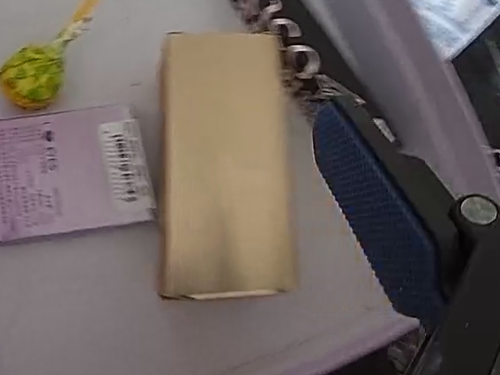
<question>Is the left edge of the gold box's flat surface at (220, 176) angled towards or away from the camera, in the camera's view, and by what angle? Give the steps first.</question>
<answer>Normal (right, down, forward): (0.25, -0.19, -0.95)
Result: Towards the camera by 12 deg</answer>
